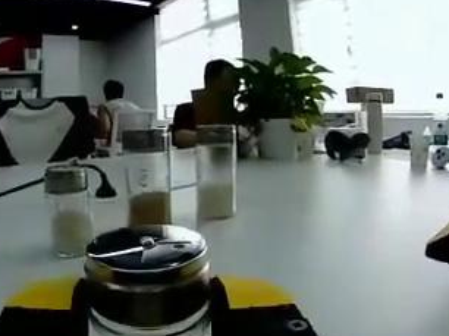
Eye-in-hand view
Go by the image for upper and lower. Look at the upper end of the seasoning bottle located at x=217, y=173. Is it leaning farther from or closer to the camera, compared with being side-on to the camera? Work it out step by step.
Ends: upper x=217, y=125; lower x=216, y=221
Axis, lower to upper (right, down, forward): [0.01, -0.99, -0.15]
Result: closer

